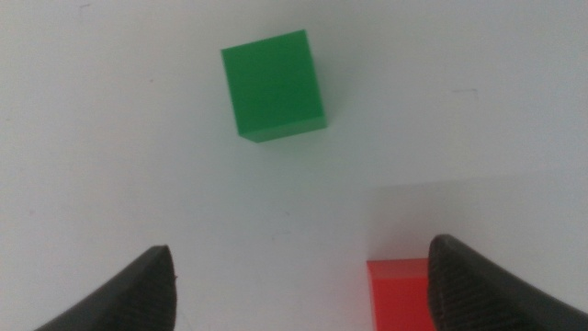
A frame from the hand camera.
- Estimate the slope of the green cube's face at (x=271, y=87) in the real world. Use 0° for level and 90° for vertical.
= 3 degrees
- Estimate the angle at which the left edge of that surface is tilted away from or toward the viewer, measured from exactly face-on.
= Away from the viewer by 9 degrees
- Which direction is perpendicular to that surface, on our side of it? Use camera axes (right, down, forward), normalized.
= (-0.10, 0.00, -0.99)
